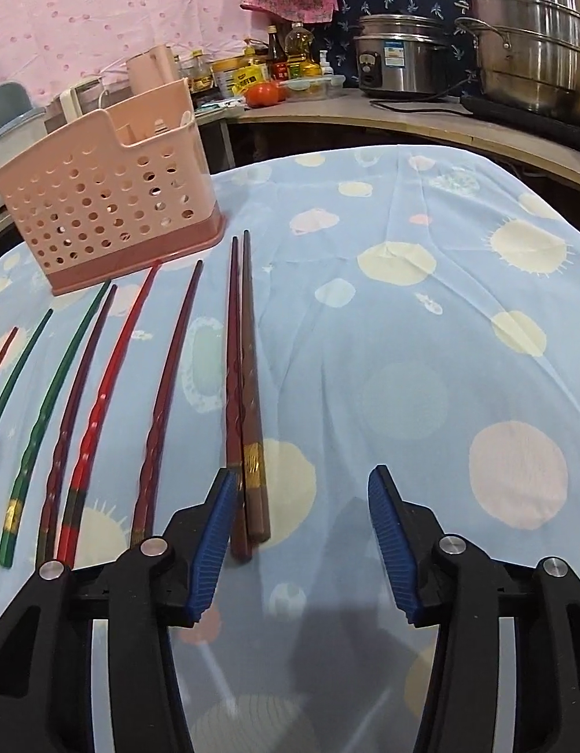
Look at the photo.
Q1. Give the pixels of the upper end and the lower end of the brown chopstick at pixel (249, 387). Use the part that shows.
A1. (246, 230) and (260, 544)

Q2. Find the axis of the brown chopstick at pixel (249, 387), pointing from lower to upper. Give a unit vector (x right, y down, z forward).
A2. [-0.10, -0.74, 0.66]

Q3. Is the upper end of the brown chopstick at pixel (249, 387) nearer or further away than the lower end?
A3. Further away.

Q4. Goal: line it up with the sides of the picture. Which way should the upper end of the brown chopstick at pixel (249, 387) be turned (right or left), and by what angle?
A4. Turn it right by 2 degrees.

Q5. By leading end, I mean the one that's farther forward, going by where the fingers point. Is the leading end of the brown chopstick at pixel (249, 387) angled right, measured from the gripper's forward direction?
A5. No.

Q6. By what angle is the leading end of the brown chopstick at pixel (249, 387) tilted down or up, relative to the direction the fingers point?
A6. Up by 36 degrees.

